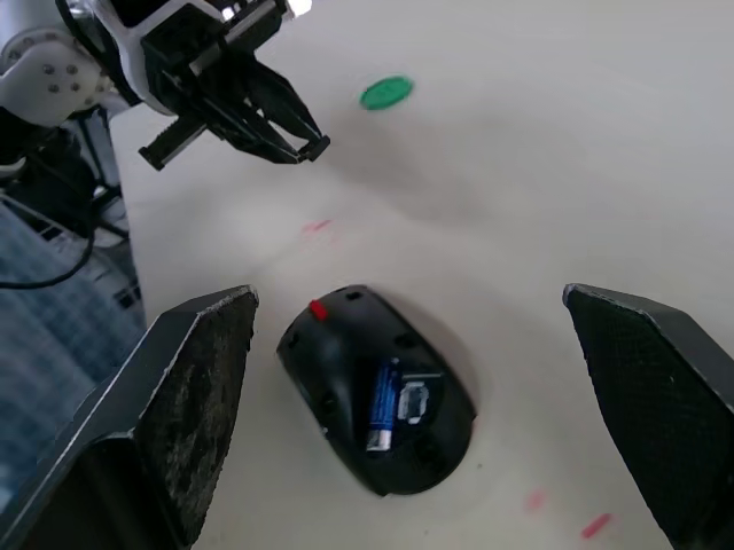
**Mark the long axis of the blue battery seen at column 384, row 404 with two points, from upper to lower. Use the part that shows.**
column 389, row 358 and column 377, row 452

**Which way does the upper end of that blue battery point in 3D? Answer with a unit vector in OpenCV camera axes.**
x=0.15, y=-0.89, z=0.44

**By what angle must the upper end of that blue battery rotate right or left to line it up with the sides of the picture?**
Turn it 7° left

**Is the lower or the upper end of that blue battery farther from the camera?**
The upper end

